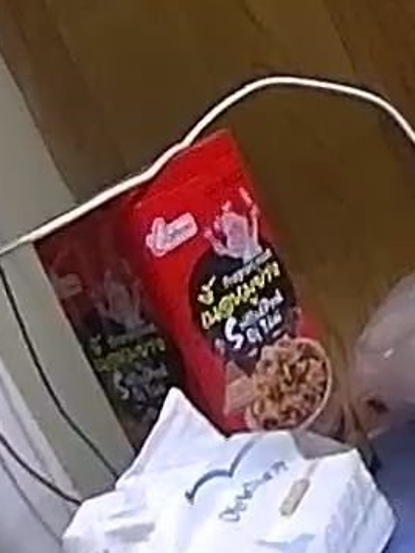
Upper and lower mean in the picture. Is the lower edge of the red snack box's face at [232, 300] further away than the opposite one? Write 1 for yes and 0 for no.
0

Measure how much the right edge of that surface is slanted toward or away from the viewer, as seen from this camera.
40° away

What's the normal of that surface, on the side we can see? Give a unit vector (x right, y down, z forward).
x=0.61, y=-0.23, z=-0.76

